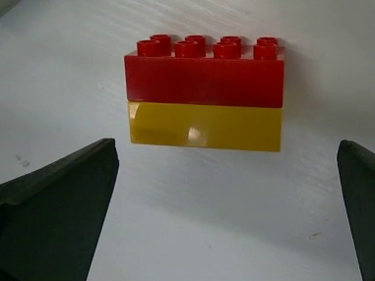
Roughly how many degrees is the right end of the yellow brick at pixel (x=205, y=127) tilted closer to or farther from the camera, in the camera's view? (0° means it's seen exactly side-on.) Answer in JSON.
{"direction": "closer", "degrees": 11}

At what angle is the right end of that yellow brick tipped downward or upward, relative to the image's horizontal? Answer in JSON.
{"direction": "down", "degrees": 4}

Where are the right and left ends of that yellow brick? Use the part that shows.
(x=280, y=132) and (x=126, y=121)

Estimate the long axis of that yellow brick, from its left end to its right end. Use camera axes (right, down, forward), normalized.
x=0.97, y=0.08, z=-0.22

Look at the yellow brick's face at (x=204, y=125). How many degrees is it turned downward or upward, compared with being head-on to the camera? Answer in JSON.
{"direction": "down", "degrees": 21}

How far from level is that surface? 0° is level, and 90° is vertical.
1°

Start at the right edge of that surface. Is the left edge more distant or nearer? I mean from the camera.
More distant

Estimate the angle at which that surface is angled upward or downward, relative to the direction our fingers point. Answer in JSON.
{"direction": "up", "degrees": 32}

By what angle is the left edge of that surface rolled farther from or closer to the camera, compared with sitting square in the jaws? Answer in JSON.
{"direction": "farther", "degrees": 6}

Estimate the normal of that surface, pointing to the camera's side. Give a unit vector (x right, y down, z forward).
x=-0.23, y=0.39, z=-0.89

